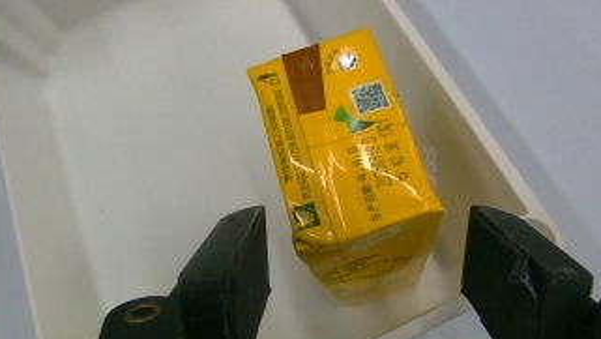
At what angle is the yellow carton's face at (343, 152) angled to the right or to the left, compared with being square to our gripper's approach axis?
9° left
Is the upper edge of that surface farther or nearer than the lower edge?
Farther
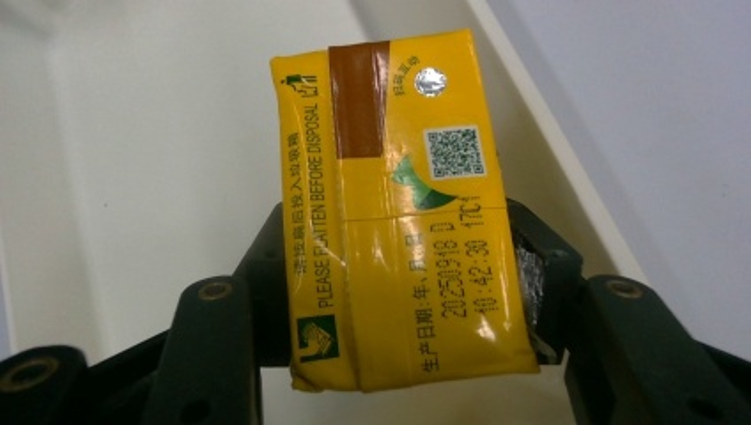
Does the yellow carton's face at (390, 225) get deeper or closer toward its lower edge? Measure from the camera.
Closer
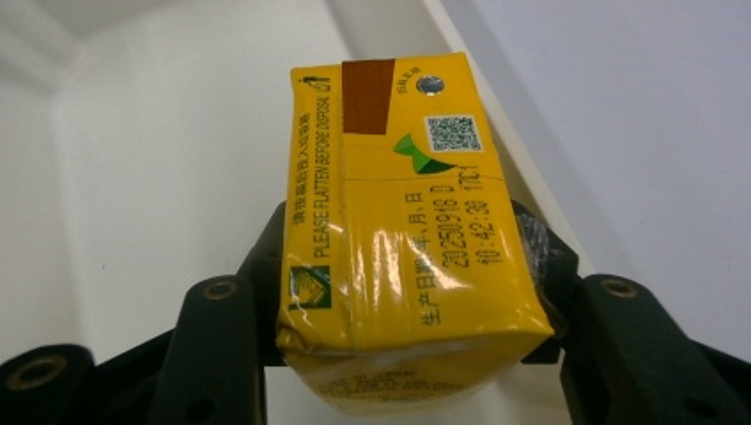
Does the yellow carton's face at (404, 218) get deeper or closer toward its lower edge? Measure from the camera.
Closer
